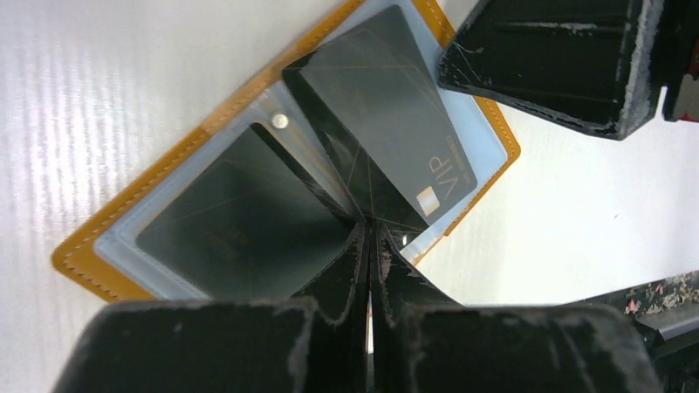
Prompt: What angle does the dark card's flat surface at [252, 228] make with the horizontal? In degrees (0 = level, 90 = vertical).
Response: 3 degrees

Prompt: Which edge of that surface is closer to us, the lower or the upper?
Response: the upper edge

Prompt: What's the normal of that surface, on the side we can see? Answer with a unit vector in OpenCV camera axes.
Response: (0.36, 0.15, -0.92)

